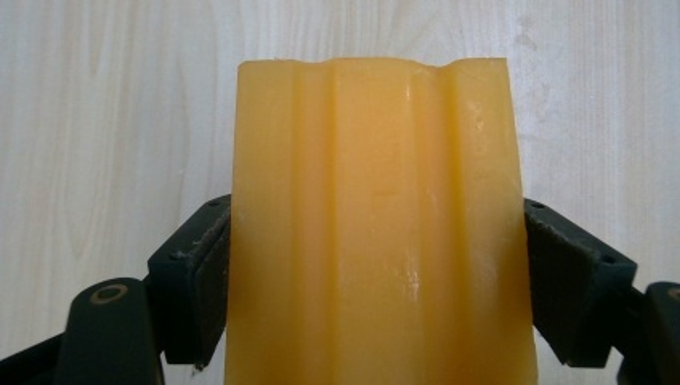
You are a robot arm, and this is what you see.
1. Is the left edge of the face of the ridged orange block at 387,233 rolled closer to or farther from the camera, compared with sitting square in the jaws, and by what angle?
0 degrees
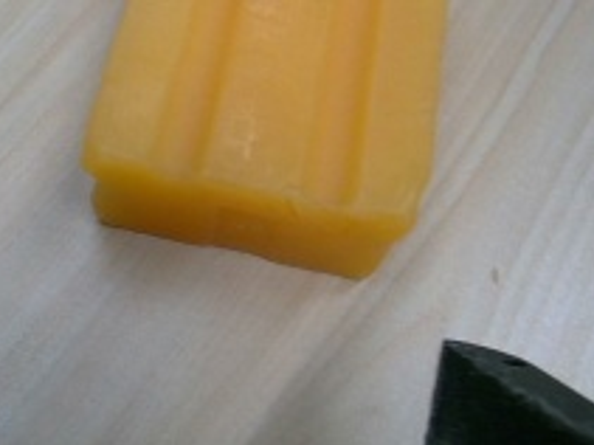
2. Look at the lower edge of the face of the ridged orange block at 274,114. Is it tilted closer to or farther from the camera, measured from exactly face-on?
closer
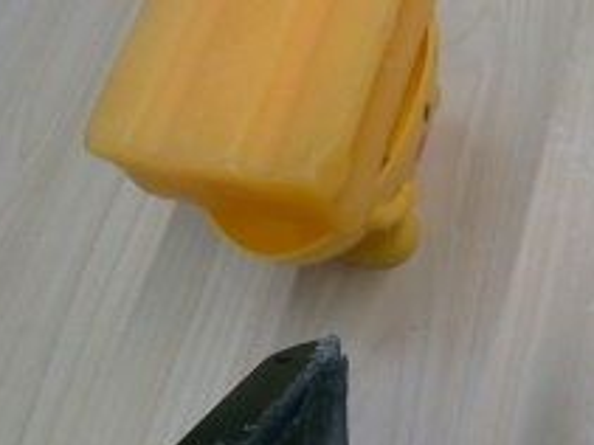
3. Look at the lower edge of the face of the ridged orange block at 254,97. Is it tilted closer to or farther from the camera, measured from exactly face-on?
closer
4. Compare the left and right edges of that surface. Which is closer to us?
right
